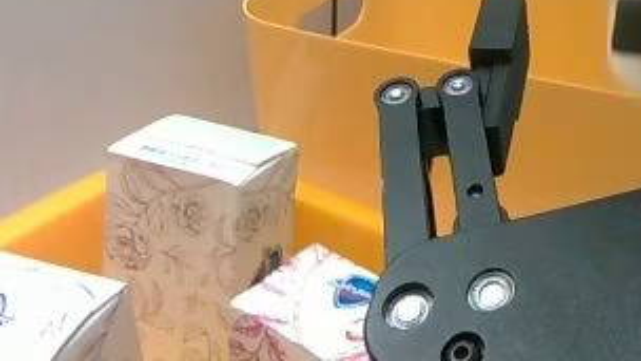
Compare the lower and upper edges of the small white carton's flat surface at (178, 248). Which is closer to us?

the upper edge

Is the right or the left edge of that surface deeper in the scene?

the left edge

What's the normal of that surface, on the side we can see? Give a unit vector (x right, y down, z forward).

x=-0.54, y=0.45, z=-0.71

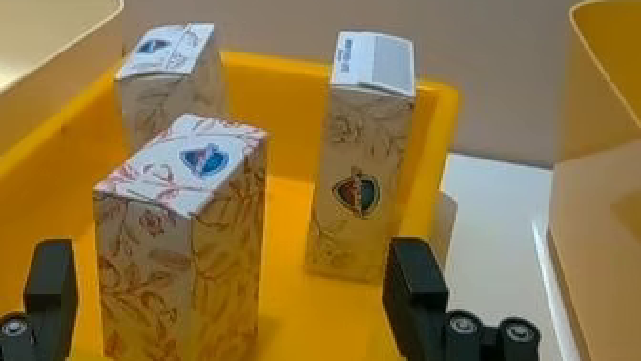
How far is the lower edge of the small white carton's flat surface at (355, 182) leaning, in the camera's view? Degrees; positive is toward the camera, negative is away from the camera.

-31

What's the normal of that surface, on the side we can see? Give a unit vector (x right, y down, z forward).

x=-0.14, y=0.52, z=-0.84

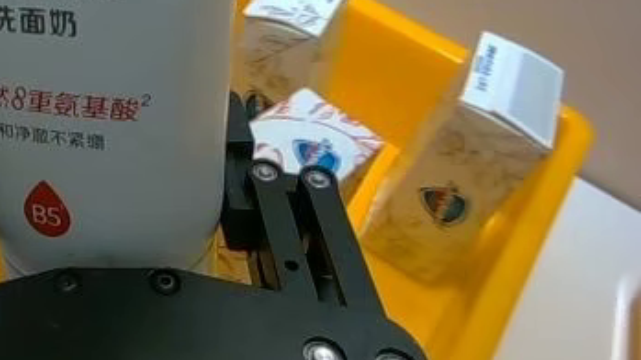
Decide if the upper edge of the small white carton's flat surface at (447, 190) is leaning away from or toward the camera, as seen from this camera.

toward the camera

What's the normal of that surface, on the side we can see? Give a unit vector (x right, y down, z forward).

x=-0.40, y=0.56, z=-0.73

